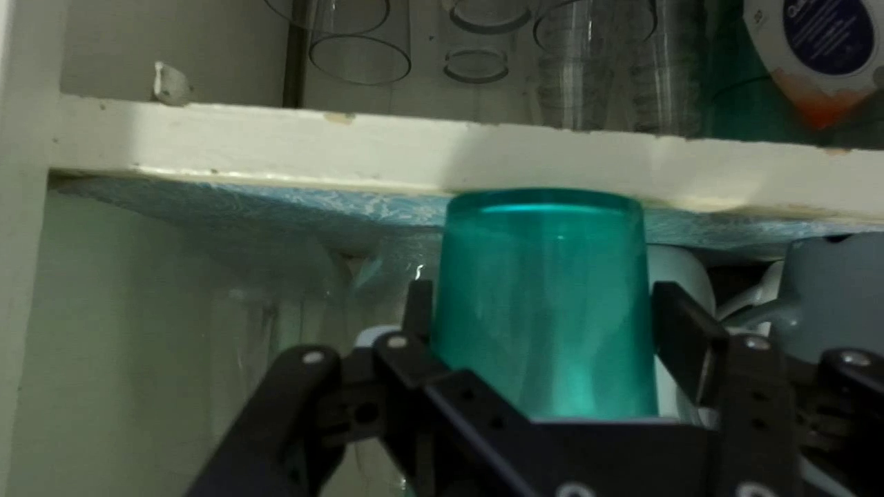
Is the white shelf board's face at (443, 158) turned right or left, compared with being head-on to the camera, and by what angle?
right by 4°
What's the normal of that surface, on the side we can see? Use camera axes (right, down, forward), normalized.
(0.06, -0.03, -1.00)
